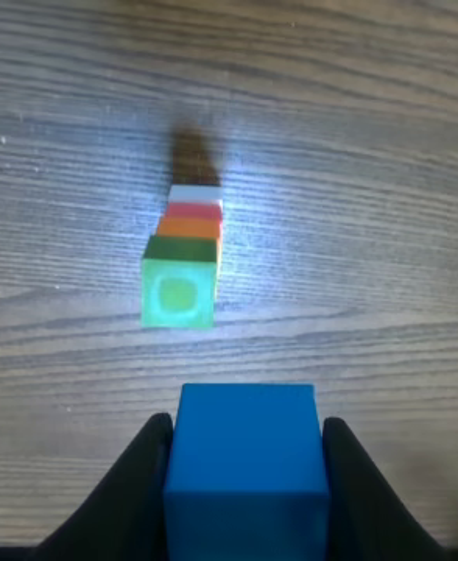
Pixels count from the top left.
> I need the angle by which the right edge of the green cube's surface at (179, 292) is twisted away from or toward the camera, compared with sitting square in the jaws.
5° away
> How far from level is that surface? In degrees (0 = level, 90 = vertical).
1°
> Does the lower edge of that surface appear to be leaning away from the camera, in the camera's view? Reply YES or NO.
YES
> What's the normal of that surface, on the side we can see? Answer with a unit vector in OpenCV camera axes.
(0.05, 0.41, -0.91)
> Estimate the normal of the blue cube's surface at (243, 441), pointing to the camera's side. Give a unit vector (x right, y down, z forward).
(0.00, -0.86, -0.51)
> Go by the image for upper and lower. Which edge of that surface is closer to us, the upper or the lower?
Lower
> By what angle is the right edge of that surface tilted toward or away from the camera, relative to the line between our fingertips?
0°
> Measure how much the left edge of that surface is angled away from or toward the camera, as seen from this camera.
1° toward
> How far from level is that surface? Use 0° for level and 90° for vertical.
83°
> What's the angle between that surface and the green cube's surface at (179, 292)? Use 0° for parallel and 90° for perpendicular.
84°
